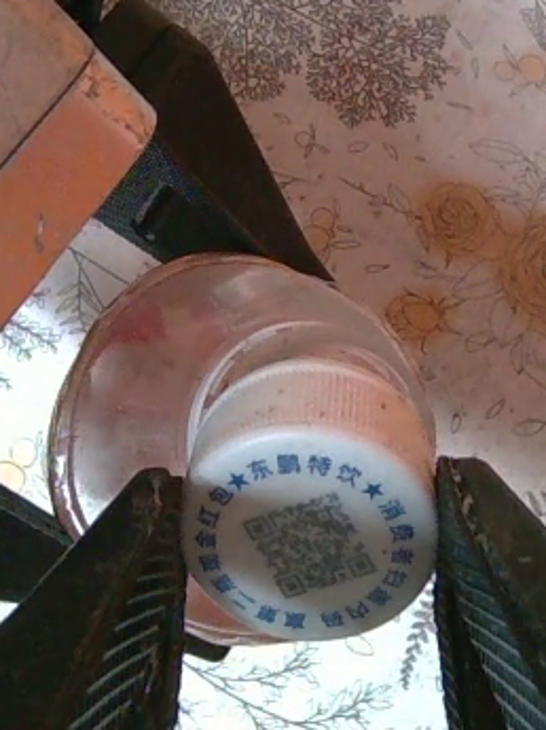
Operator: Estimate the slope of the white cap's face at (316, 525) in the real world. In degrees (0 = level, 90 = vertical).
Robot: 31 degrees
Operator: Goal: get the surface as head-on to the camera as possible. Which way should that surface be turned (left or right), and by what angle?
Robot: turn it right by 1 degree
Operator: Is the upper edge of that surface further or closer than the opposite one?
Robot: closer
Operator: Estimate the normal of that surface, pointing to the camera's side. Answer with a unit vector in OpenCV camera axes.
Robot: (-0.06, 0.46, -0.88)
